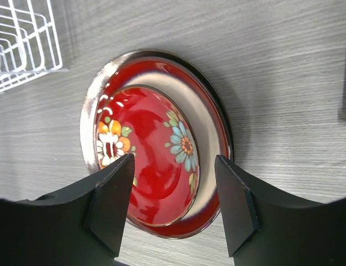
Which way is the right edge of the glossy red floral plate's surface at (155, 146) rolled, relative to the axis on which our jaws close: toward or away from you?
toward

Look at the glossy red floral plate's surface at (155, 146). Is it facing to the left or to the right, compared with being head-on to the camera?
left

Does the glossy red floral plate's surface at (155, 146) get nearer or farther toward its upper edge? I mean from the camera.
nearer

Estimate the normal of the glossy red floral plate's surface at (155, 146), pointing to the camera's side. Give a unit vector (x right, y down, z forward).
[-0.57, 0.12, -0.81]

